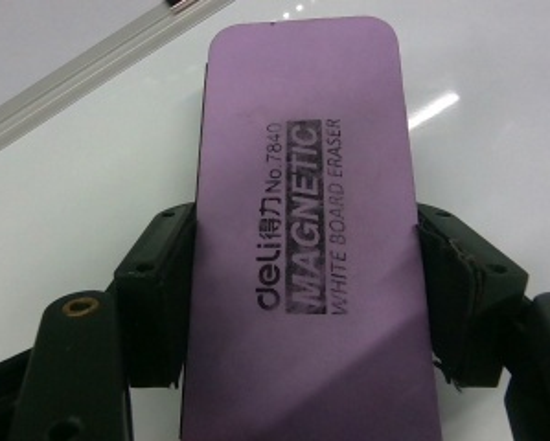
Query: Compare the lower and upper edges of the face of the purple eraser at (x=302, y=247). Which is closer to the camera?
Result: lower
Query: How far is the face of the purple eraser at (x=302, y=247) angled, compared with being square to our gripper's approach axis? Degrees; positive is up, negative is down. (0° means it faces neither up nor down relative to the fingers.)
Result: 36
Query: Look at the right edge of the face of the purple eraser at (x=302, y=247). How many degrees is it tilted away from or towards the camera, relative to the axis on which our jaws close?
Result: 5° towards
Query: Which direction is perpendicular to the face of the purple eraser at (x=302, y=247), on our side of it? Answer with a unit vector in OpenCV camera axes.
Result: (-0.06, -0.32, -0.95)
